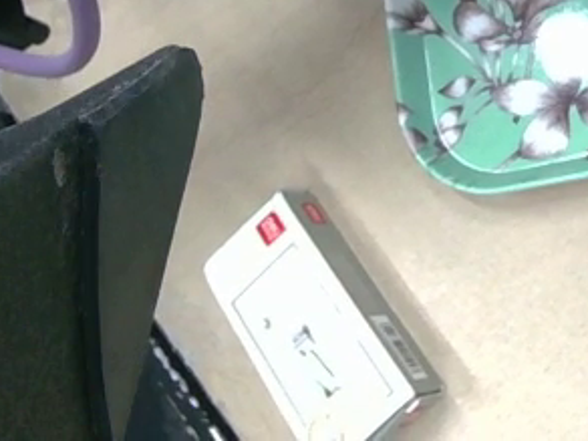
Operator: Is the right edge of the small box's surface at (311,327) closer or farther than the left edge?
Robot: Closer
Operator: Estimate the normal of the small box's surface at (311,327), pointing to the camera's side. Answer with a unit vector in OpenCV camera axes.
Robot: (-0.51, -0.07, -0.86)
